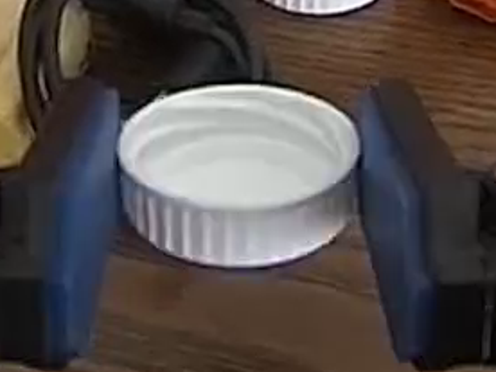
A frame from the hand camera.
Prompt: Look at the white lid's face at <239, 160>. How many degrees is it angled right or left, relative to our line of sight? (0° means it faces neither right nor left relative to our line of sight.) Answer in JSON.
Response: {"direction": "right", "degrees": 1}

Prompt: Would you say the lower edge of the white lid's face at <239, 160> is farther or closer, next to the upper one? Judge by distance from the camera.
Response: closer

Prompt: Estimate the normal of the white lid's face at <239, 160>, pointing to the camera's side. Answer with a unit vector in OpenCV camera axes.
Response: [0.01, -0.76, -0.65]

